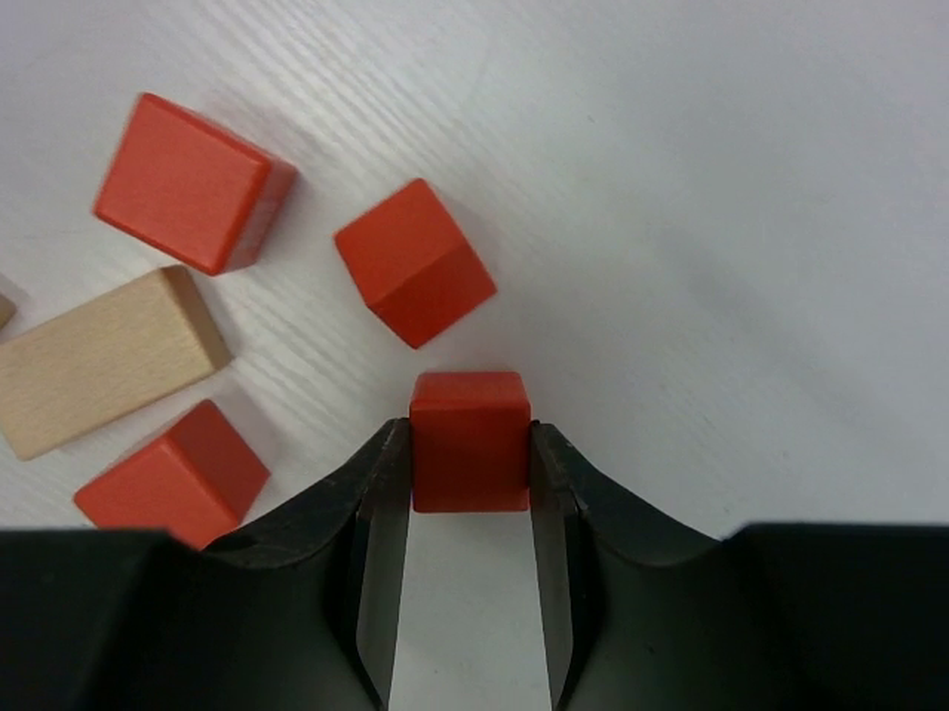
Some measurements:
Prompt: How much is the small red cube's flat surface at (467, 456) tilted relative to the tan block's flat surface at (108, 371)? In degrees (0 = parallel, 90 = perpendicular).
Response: 4 degrees

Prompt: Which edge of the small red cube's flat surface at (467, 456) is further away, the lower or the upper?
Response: lower

